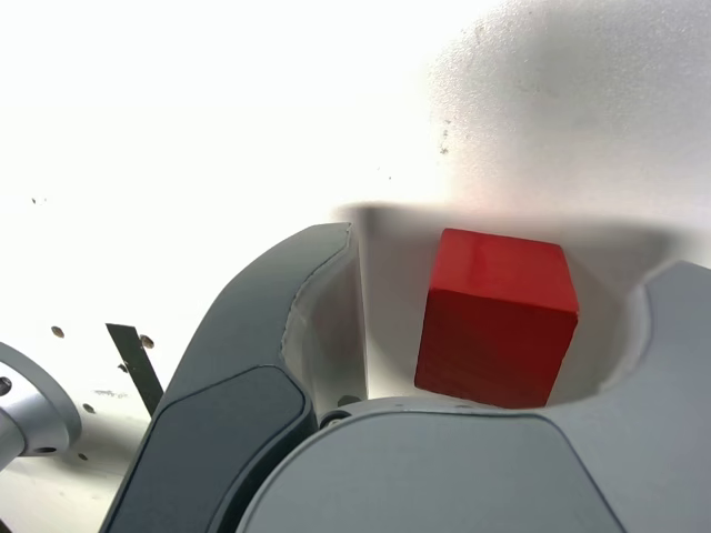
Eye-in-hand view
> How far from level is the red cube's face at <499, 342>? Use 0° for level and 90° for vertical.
5 deg
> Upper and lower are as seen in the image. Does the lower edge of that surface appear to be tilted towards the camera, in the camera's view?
no
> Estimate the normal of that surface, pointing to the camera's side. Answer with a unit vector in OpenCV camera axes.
x=-0.25, y=0.42, z=-0.87
